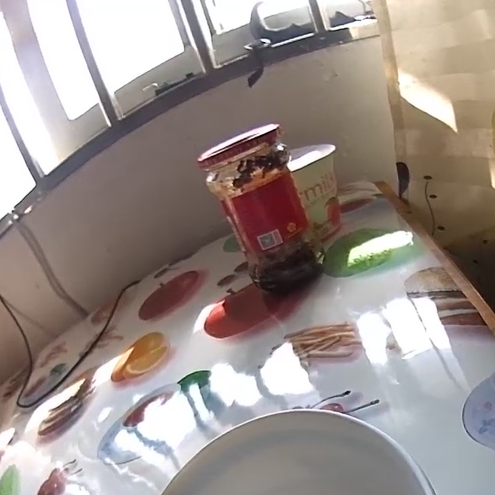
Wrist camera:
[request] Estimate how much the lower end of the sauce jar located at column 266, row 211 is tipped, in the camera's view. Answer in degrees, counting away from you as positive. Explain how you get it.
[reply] Ends: lower column 296, row 288; upper column 237, row 135
Axis, upper to lower (right, down, forward): [0.40, 0.86, 0.32]
Result: 16
